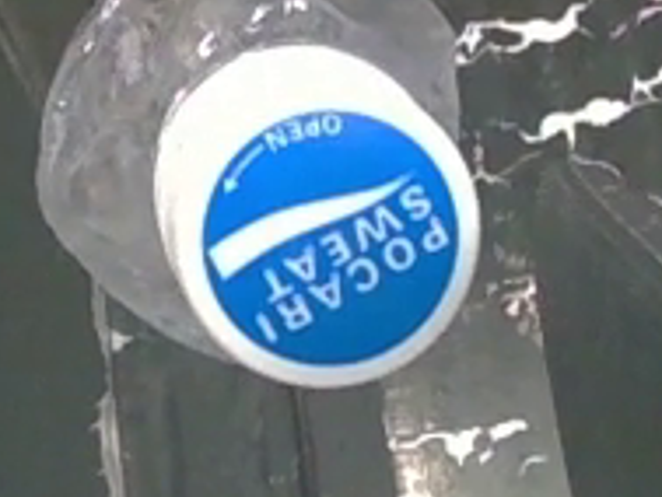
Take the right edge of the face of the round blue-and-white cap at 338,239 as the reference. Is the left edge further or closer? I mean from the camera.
closer

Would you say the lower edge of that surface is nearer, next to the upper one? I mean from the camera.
no

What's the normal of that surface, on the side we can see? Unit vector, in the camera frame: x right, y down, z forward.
[0.18, 0.27, -0.95]

